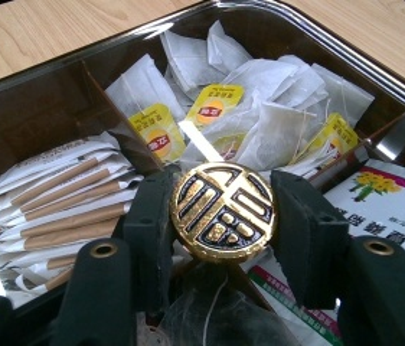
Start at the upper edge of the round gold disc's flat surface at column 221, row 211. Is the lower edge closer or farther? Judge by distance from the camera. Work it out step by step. Normal (right, down, forward): (-0.04, -0.56, -0.83)
Result: closer
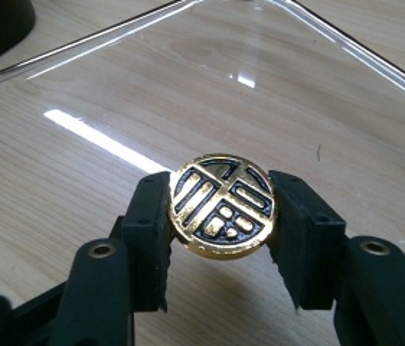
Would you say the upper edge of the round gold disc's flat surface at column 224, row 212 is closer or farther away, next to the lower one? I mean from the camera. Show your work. Normal (right, down, forward): (0.10, -0.60, -0.80)
Result: farther away
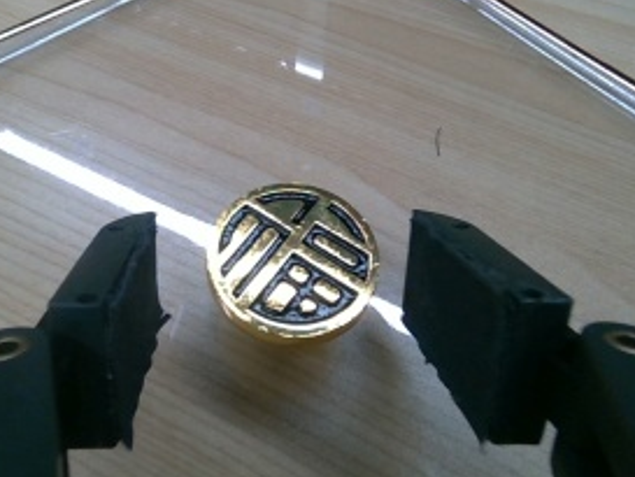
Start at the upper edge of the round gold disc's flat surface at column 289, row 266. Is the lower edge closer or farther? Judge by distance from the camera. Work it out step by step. Normal (right, down, forward): (0.12, -0.43, -0.90)
Result: closer
